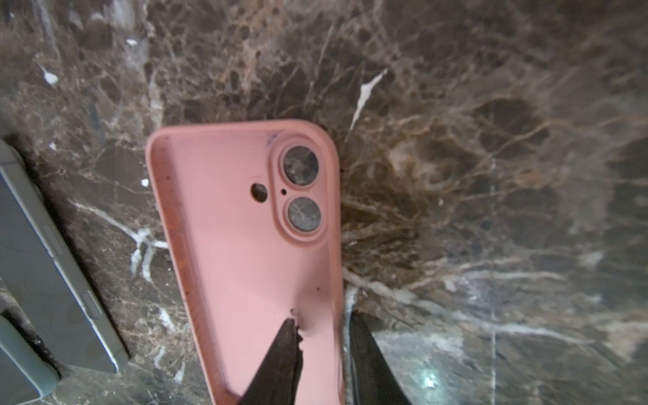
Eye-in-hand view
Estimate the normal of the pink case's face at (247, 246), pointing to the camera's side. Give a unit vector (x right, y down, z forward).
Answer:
[-0.23, 0.32, -0.92]
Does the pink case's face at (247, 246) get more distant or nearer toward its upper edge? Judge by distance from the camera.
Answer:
Nearer.
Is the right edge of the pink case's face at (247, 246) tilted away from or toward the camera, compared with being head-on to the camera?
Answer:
Toward the camera.
